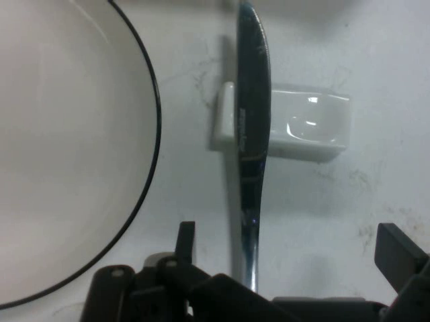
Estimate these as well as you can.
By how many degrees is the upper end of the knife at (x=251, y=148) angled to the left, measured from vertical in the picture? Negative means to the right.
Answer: -1
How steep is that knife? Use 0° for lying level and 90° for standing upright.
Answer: 12 deg
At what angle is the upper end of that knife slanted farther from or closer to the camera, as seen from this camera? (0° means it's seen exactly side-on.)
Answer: 5 deg closer
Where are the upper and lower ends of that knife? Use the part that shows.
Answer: (x=255, y=1) and (x=249, y=291)
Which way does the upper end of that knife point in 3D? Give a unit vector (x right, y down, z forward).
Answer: [0.01, -0.99, -0.11]
